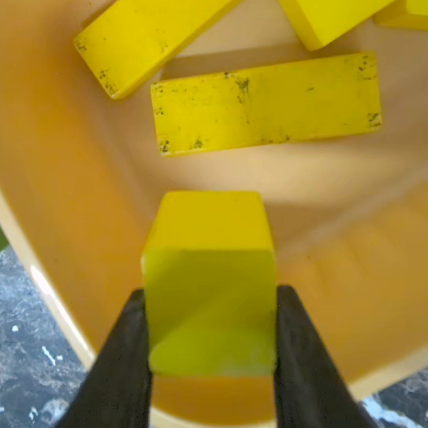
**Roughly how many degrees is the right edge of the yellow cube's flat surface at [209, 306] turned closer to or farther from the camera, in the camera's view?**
Closer by 3°

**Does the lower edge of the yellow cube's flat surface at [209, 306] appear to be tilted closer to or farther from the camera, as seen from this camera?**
Farther

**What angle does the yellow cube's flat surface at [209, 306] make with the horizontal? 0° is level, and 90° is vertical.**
7°

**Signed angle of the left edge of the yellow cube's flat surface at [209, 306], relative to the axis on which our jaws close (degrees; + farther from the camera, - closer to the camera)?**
1

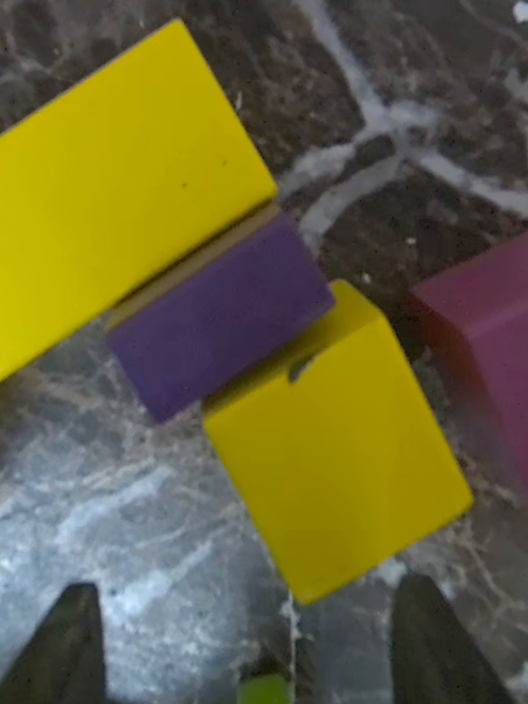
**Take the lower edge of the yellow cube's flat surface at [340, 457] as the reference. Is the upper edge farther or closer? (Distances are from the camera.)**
Closer

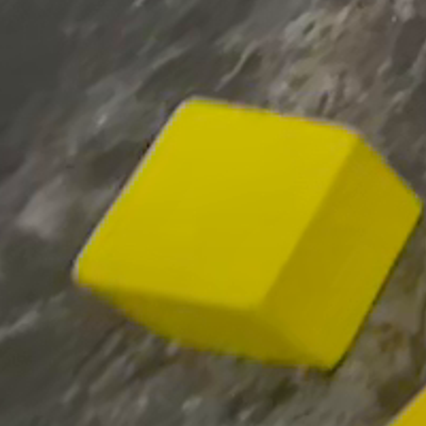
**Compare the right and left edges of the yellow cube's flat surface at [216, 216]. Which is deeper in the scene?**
Left

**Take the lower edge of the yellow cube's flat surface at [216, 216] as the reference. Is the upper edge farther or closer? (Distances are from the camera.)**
Farther

